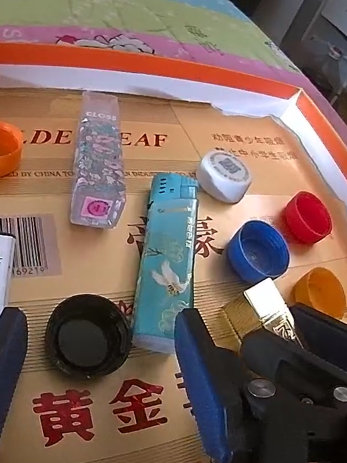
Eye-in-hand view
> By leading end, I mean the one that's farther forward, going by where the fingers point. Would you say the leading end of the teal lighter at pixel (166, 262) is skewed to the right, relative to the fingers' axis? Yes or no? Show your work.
Ends: upper (181, 174); lower (148, 350)
Axis, lower to upper (right, down, forward): (0.13, -0.80, 0.59)
Fingers: (-0.19, -0.30, 0.94)
Result: Yes.
